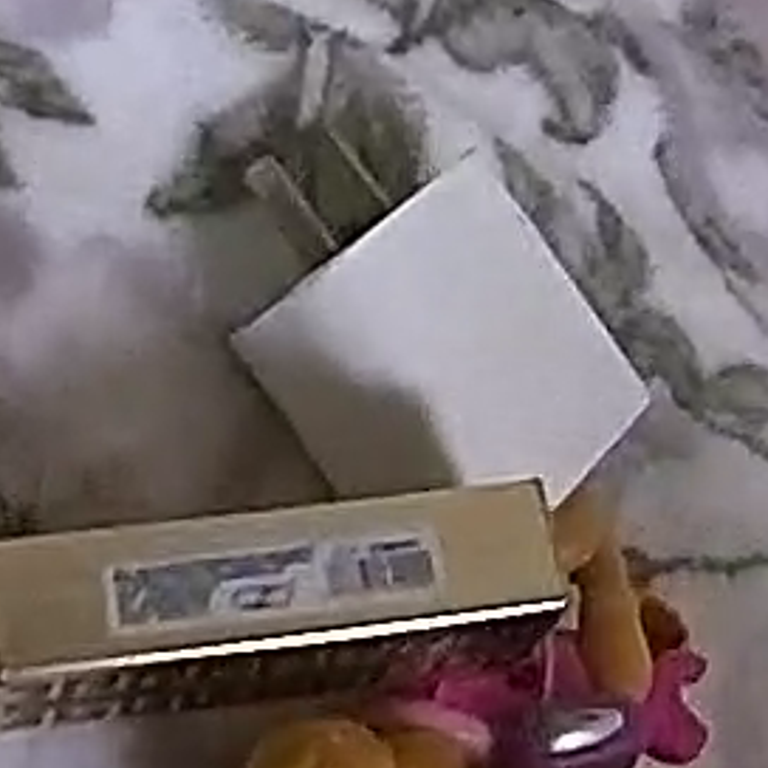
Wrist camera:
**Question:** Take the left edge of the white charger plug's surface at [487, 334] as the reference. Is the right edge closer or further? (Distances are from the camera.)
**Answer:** Further.

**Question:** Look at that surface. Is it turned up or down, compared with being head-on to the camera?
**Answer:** Up.

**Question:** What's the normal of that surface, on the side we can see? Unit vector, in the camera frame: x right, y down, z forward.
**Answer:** (0.53, -0.35, -0.77)

